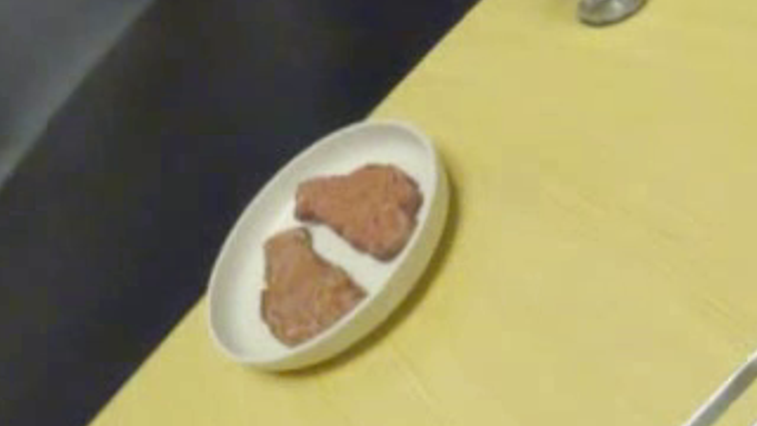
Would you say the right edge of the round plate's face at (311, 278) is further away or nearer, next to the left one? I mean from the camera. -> nearer
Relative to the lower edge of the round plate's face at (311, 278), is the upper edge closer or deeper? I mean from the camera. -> deeper
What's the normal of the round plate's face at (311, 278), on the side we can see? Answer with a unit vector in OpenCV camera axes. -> (-0.65, -0.51, -0.56)
